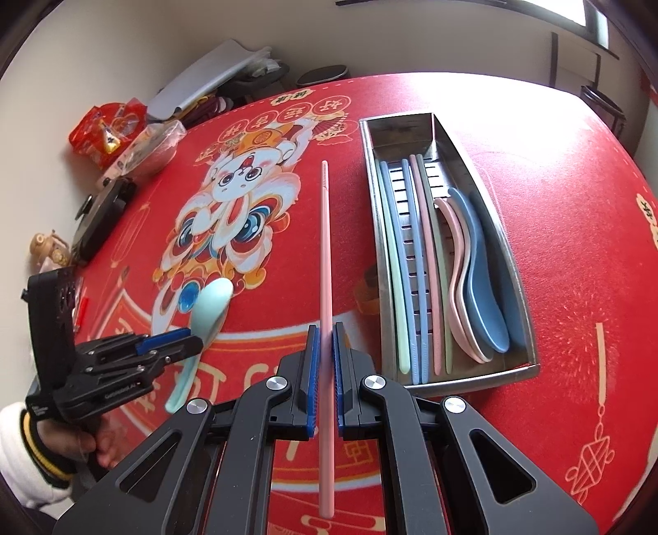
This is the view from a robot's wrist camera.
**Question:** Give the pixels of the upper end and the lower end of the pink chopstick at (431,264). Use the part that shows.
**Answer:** (411,155) and (437,375)

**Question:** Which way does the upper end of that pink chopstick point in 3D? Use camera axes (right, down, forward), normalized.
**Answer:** (0.08, -0.88, 0.47)

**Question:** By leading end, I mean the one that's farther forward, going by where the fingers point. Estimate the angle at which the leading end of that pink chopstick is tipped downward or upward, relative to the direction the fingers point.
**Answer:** 49° up.

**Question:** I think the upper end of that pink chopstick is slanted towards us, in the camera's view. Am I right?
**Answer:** No.

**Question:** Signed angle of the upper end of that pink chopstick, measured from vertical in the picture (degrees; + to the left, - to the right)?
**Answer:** 7

